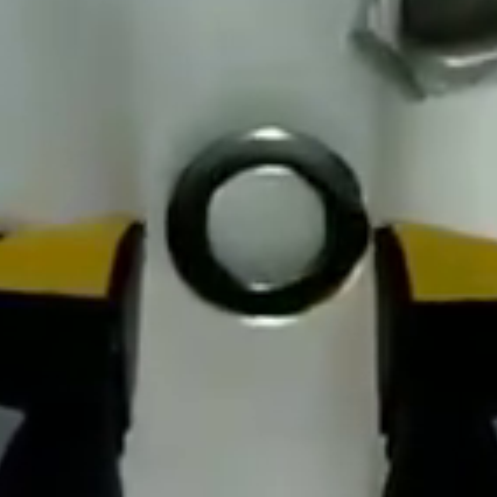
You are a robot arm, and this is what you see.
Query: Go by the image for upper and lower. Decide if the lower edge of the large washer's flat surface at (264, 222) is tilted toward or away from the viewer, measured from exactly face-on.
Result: away
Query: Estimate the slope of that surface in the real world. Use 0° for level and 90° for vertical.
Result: 0 degrees
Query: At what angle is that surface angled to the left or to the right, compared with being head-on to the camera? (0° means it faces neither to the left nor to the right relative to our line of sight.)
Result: 3 degrees right
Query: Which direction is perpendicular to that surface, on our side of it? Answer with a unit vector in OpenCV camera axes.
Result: x=0.03, y=0.20, z=-0.98
